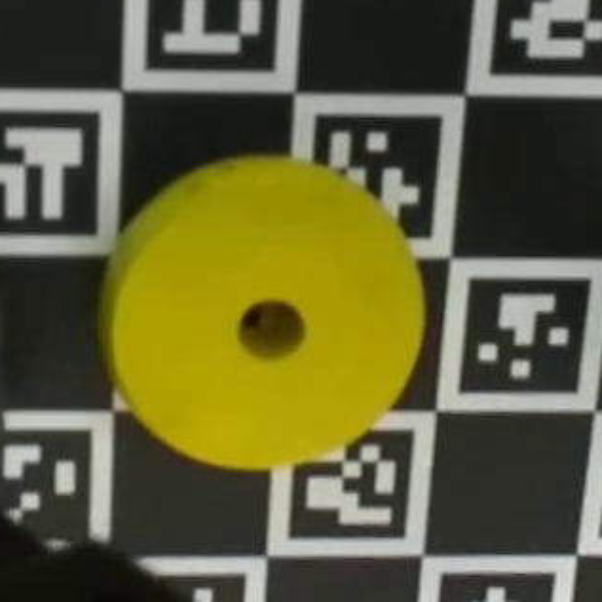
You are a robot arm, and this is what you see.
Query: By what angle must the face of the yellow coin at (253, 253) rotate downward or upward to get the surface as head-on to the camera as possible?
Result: turn it upward by 18 degrees
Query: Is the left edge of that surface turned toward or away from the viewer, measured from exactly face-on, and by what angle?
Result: toward the viewer by 9 degrees
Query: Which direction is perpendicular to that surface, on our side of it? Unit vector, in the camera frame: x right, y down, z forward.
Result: (0.18, 0.33, -0.93)
